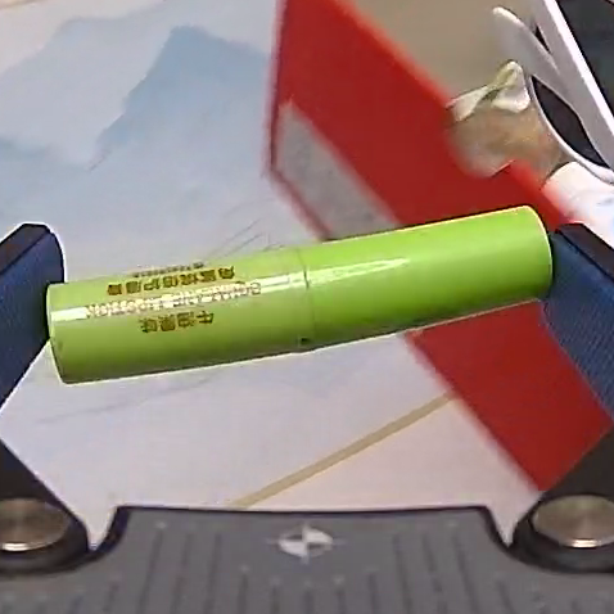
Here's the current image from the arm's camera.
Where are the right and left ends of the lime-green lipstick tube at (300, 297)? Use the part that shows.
(549, 243) and (48, 337)
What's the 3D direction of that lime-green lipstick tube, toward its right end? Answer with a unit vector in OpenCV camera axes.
[0.98, -0.19, 0.10]
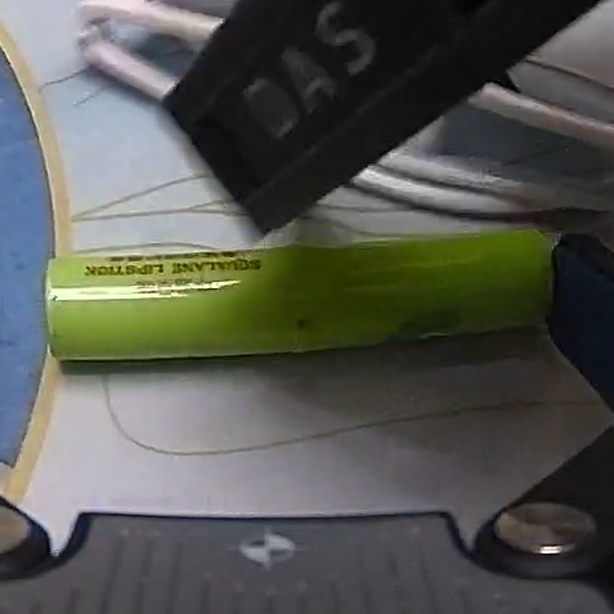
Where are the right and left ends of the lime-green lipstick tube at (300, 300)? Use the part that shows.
(553, 278) and (46, 309)
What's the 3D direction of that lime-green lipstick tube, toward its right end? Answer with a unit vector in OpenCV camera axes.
[0.99, -0.06, 0.09]
